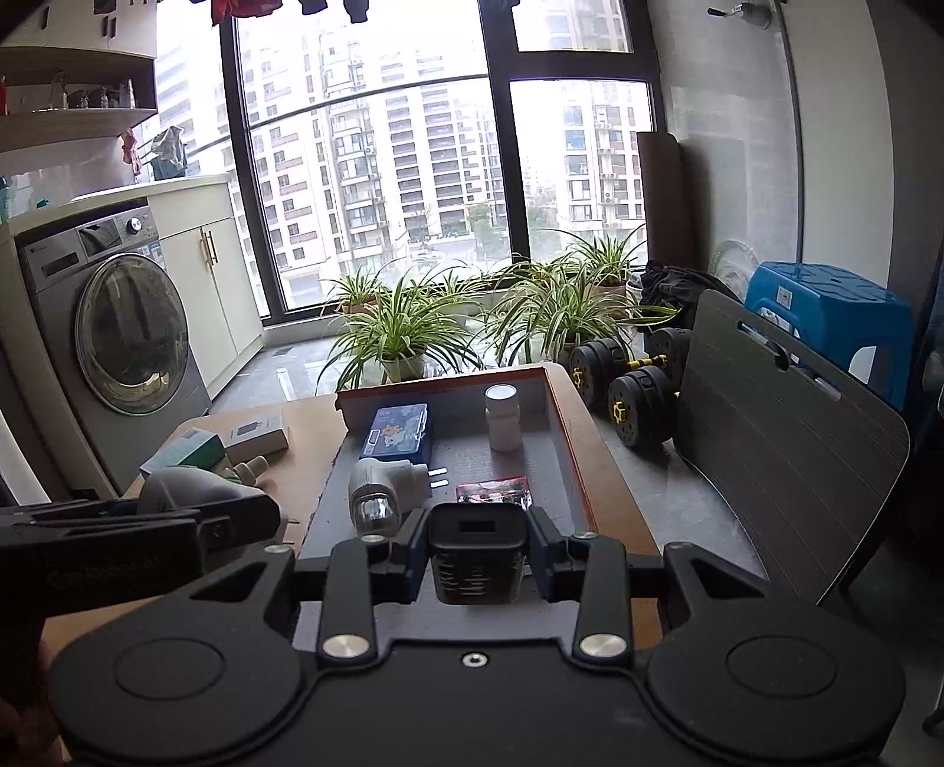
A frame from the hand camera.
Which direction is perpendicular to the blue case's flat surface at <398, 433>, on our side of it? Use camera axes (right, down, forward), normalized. x=-0.15, y=-0.87, z=-0.47
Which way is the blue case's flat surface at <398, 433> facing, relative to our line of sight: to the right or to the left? Left.
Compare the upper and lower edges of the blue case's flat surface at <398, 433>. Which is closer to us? Lower.
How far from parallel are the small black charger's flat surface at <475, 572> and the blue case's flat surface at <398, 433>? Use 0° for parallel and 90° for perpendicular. 78 deg.
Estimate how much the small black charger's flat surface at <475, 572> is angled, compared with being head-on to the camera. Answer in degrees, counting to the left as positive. 0
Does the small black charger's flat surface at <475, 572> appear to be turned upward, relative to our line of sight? No.
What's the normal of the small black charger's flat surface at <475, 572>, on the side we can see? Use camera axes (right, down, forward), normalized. x=0.00, y=0.28, z=-0.96
